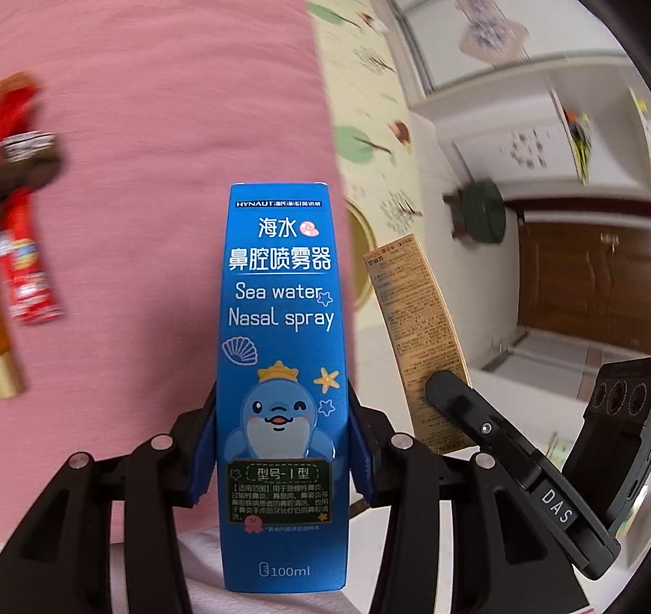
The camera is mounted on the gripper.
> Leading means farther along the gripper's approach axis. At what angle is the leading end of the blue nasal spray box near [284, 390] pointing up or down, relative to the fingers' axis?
58° up
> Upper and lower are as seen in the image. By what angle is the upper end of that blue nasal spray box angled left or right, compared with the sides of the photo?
0°
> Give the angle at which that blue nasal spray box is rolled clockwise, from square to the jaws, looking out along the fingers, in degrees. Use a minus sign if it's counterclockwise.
0
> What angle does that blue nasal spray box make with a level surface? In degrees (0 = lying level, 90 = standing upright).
20°
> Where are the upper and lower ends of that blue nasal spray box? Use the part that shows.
[285, 181] and [281, 595]
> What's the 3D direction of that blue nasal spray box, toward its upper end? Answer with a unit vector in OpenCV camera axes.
(-0.04, -0.95, 0.31)
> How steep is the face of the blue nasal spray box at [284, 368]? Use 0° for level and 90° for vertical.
35°
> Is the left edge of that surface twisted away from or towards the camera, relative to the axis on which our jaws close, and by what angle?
1° away from the camera
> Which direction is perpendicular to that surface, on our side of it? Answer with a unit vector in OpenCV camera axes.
(0.14, -0.31, -0.94)
